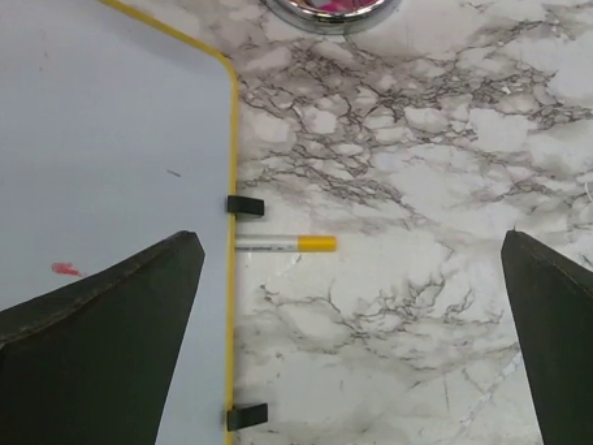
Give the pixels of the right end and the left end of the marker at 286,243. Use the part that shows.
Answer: 336,243 and 235,244
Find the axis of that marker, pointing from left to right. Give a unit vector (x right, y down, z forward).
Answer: x=1.00, y=0.01, z=0.02
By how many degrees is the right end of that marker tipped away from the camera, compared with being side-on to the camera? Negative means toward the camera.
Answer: 0
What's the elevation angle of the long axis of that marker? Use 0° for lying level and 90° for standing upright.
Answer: 1°.
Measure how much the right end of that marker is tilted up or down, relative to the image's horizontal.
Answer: 0°.
